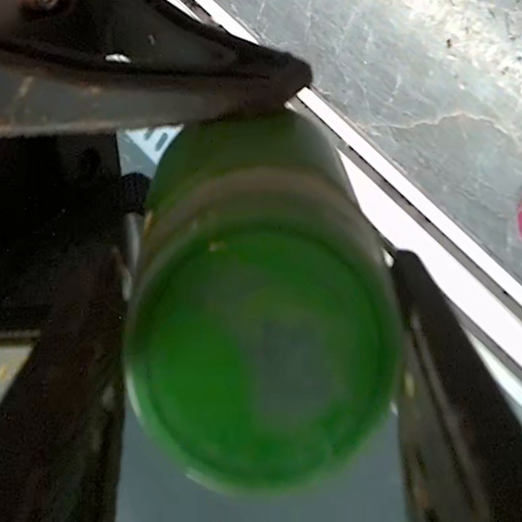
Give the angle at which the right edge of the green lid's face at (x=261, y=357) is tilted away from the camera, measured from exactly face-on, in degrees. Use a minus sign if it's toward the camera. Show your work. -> Normal (right, down, forward): (0.00, 0.45, -0.89)
Result: 0
